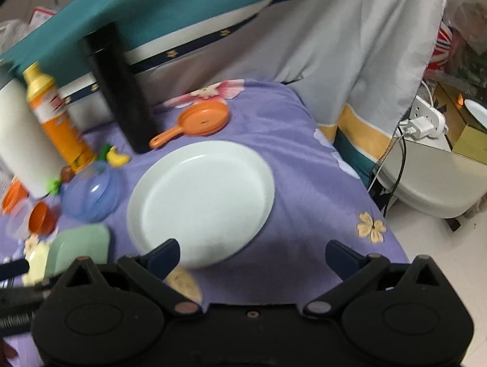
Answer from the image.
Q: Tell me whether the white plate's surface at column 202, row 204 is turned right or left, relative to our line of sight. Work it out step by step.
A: Normal (right, down, forward): [-0.15, -0.62, -0.77]
Result: left
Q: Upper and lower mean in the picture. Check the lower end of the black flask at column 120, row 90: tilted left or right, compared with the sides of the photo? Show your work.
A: Ends: lower column 149, row 151; upper column 97, row 29
Result: right
